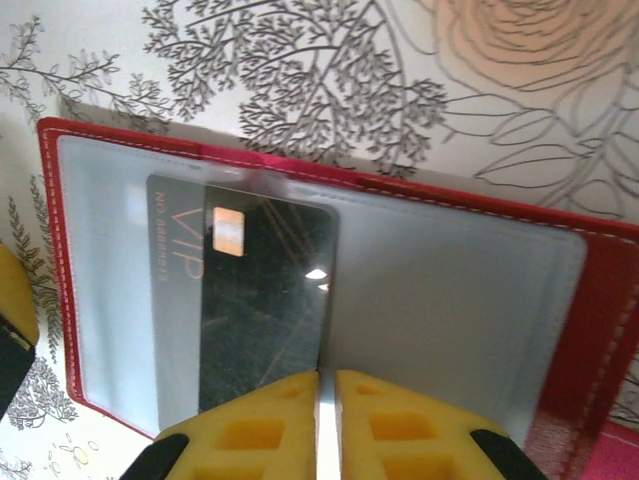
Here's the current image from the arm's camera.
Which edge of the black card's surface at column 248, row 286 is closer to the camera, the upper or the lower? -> upper
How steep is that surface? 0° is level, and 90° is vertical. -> 1°
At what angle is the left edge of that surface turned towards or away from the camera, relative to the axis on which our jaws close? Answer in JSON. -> {"direction": "away", "degrees": 24}
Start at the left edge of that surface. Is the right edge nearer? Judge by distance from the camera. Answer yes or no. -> yes
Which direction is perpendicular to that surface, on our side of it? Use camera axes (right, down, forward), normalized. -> [-0.40, 0.27, -0.88]
